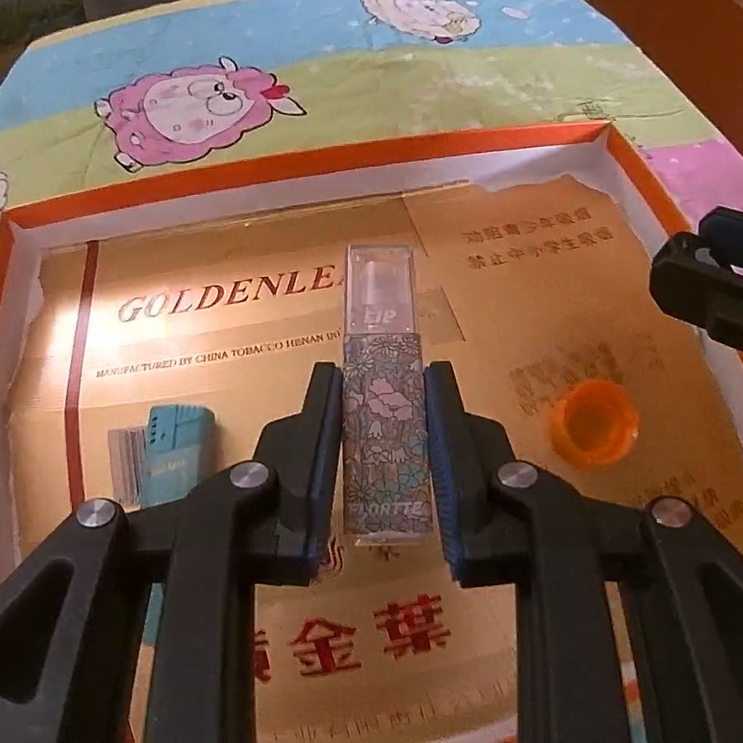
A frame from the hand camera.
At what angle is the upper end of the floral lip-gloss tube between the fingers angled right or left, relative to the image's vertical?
left by 2°
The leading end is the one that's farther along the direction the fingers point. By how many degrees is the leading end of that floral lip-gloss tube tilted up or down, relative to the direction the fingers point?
up by 41°
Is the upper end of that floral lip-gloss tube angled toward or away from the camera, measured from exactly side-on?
away
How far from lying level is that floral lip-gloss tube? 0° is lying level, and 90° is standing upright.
7°
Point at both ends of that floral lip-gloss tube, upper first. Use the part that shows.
(x=377, y=245) and (x=386, y=544)
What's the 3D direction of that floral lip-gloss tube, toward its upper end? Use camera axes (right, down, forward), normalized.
[-0.02, -0.94, 0.34]
